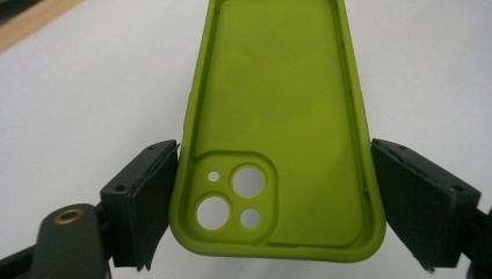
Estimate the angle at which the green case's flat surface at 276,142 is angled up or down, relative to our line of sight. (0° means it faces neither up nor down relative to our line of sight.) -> 27° up
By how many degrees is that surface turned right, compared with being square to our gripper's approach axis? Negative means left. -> -3
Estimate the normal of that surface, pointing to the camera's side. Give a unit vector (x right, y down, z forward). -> x=-0.04, y=-0.46, z=-0.89
